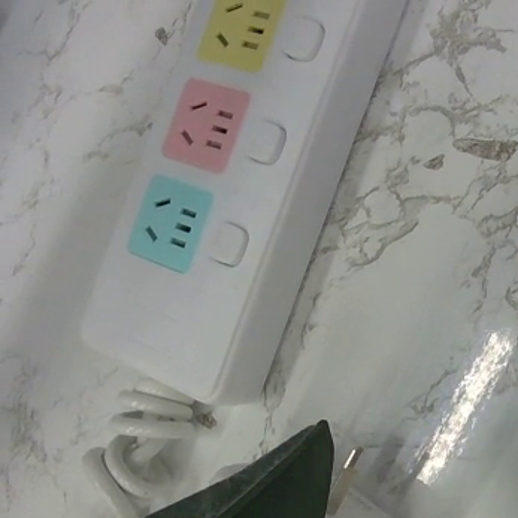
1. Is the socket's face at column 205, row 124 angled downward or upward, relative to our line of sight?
up
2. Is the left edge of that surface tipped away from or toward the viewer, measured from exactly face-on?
away
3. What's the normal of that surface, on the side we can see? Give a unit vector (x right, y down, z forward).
[-0.59, -0.22, -0.78]
